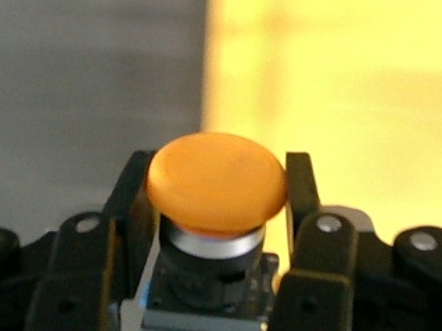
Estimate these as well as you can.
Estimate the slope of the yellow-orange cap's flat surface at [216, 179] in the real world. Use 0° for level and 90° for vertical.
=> 83°
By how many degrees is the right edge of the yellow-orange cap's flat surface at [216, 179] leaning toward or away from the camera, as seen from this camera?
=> away by 2°
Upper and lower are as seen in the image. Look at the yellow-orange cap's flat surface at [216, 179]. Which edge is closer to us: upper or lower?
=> lower
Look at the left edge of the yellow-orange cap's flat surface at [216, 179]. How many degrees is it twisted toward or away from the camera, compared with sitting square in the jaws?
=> toward by 4°
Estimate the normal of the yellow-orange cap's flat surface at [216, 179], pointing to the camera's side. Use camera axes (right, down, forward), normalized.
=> [0.03, -0.73, -0.68]
